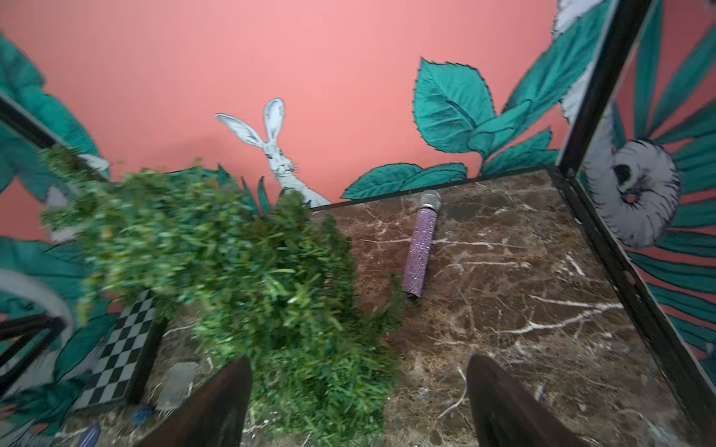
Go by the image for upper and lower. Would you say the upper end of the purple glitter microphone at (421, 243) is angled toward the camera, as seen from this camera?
no

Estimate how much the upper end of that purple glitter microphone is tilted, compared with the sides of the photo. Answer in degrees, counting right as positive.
12

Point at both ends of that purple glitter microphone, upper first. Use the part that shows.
(432, 190) and (409, 297)

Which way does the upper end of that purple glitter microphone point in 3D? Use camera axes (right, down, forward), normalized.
[0.31, -0.82, 0.49]

